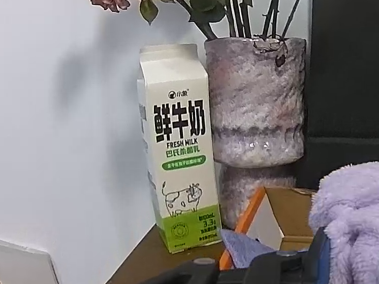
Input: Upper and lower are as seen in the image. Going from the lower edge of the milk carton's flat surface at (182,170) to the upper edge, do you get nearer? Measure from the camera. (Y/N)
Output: Y
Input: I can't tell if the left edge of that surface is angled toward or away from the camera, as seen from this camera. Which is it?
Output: Toward.
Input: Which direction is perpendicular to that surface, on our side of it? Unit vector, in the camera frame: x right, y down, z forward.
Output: [0.26, 0.19, -0.95]
